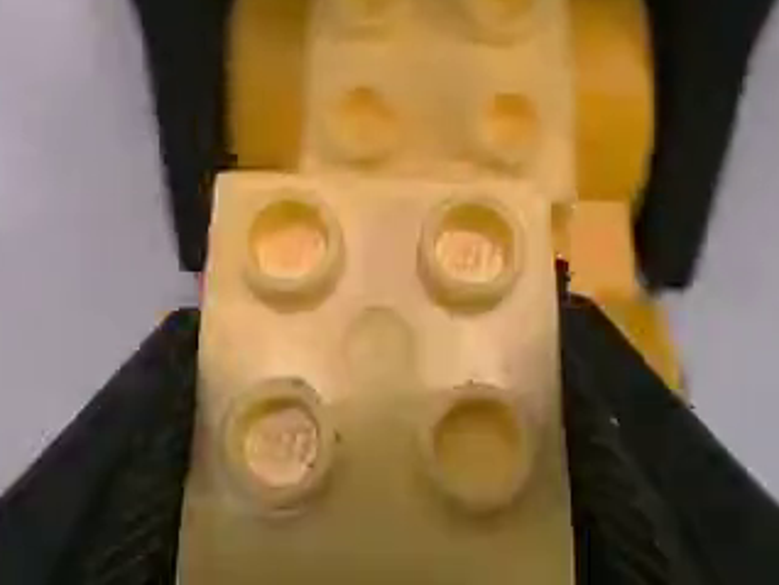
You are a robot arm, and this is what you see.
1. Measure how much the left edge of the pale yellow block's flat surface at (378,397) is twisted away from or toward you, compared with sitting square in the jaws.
Toward by 1 degree.
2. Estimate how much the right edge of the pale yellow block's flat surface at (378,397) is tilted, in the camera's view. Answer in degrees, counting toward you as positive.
-1
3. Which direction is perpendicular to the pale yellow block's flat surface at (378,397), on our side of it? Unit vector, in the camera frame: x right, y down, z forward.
(0.02, -0.20, -0.98)
